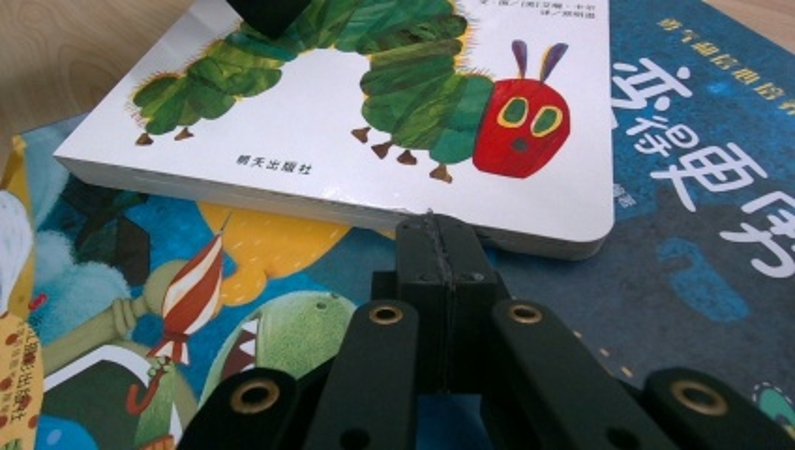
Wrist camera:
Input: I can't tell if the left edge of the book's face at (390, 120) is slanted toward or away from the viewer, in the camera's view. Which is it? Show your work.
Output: Normal (right, down, forward): (-0.10, -0.54, -0.84)
Result: Away
